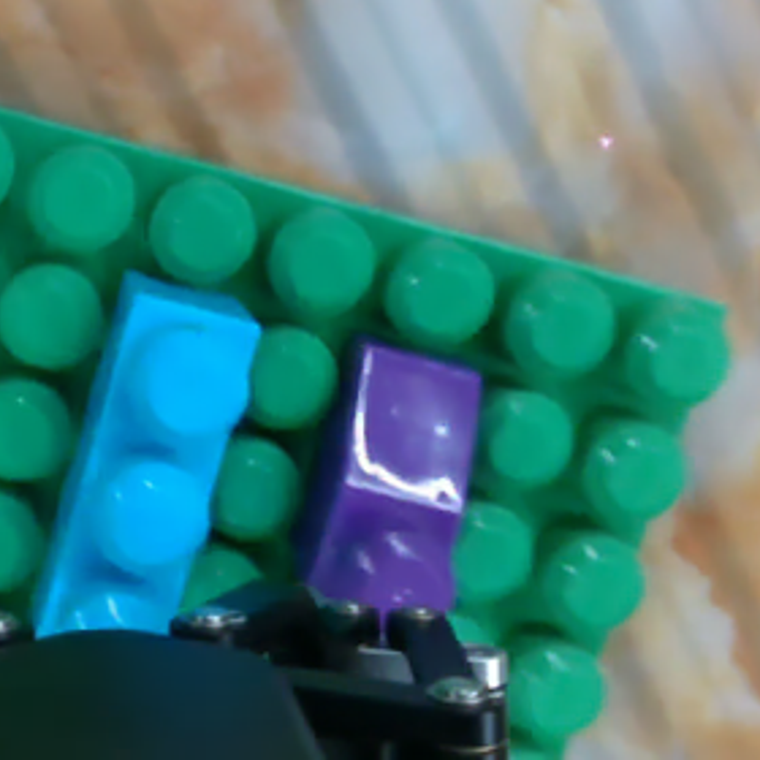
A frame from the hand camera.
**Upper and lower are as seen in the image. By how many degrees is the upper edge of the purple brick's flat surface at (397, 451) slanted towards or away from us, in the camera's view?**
4 deg away from us

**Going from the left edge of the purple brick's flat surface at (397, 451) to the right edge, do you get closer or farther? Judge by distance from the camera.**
farther

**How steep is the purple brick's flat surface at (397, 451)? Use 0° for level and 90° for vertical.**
20 deg

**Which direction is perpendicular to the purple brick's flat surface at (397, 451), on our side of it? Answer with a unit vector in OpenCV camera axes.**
x=0.37, y=-0.11, z=-0.92

